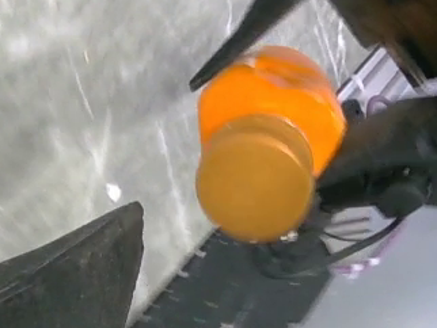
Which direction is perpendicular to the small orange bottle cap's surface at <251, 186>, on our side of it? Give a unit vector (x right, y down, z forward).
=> [-0.17, 0.38, -0.91]
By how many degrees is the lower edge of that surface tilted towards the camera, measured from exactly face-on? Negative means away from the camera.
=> -25
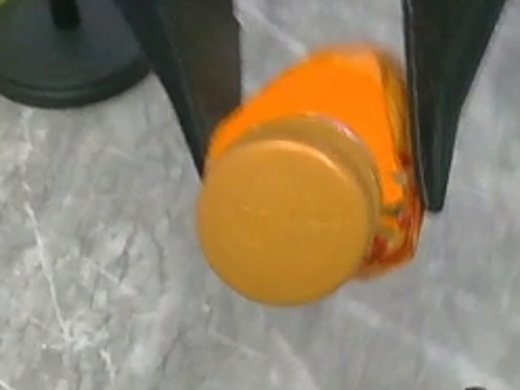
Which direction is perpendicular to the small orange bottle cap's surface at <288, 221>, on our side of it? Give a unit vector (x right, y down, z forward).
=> [-0.20, 0.25, -0.95]
